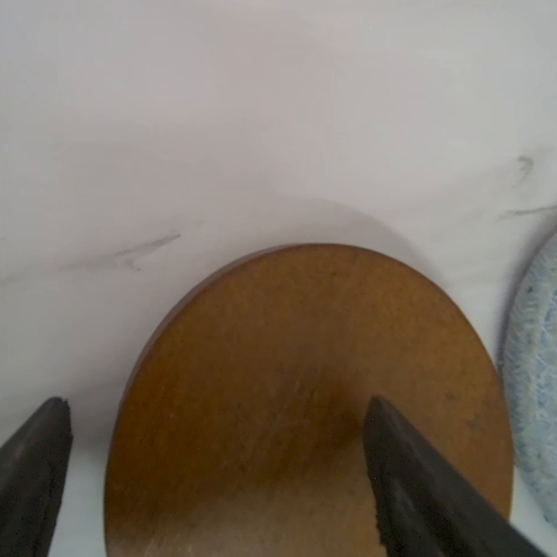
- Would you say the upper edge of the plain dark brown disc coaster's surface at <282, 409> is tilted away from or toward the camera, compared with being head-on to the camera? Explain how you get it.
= Normal (right, down, forward): [0.31, 0.12, -0.94]
Result: Toward the camera
